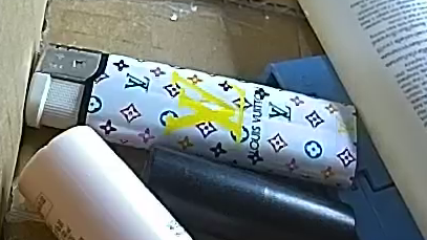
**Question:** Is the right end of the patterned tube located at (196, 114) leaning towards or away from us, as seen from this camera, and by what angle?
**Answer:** 4° away from us

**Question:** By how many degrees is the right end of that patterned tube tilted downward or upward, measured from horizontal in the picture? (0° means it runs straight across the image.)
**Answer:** 12° downward

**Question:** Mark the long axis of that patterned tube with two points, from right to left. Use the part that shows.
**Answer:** (360, 151) and (31, 80)

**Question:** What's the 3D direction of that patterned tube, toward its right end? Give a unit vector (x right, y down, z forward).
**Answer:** [0.98, 0.20, 0.09]

